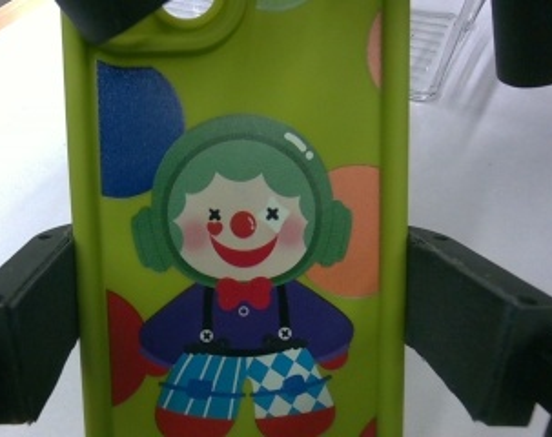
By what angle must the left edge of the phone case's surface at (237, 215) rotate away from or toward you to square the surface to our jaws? 0°
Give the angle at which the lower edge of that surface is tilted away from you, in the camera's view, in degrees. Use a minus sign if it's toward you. 6
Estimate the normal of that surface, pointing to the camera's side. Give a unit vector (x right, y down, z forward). [0.18, 0.10, -0.98]
